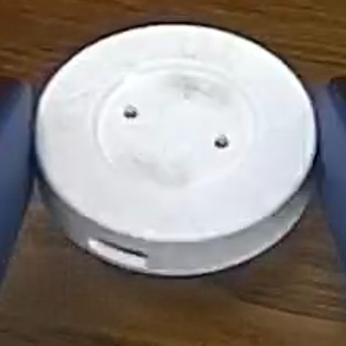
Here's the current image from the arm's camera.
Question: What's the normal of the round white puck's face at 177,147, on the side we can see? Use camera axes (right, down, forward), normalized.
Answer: [-0.02, -0.63, -0.77]

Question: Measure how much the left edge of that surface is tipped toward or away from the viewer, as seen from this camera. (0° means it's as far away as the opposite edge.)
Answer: away by 2 degrees

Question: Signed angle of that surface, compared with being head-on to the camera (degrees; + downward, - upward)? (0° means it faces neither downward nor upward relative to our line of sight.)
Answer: -41

